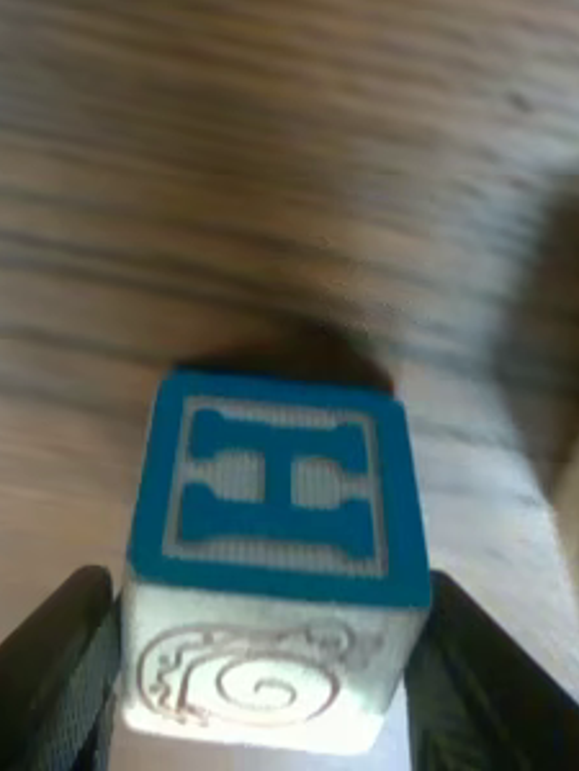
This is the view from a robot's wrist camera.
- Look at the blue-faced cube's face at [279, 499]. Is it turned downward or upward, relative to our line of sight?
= Upward.
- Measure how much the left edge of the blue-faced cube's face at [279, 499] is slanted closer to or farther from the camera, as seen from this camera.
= 10° closer to the camera.
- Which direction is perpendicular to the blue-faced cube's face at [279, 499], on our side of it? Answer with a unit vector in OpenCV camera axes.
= (0.15, -0.67, -0.73)
